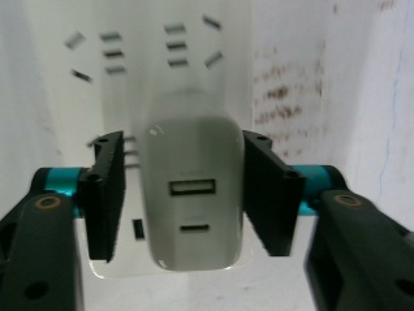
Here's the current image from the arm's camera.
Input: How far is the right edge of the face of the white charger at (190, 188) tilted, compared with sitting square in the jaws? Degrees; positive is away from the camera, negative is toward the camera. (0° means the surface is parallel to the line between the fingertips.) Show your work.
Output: Normal (right, down, forward): x=0.13, y=0.24, z=-0.96
Line between the fingertips: x=0.98, y=0.00, z=0.20
Result: -3
